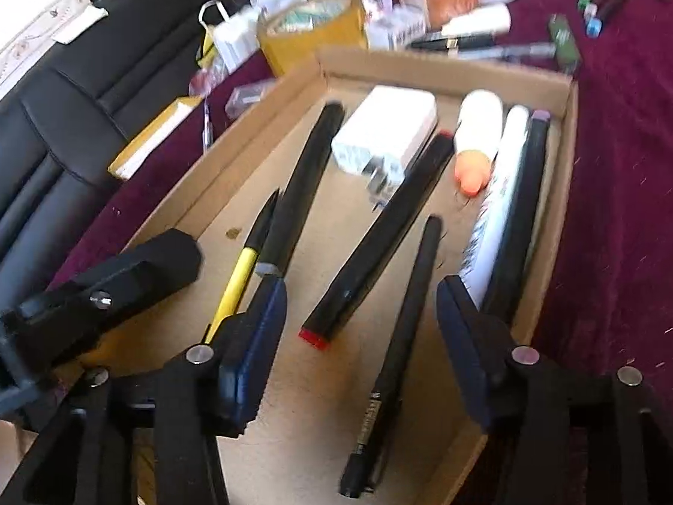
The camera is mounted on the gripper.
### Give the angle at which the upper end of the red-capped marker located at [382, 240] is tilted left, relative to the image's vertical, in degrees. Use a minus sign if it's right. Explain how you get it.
Ends: upper [450, 132]; lower [311, 344]
Result: -33

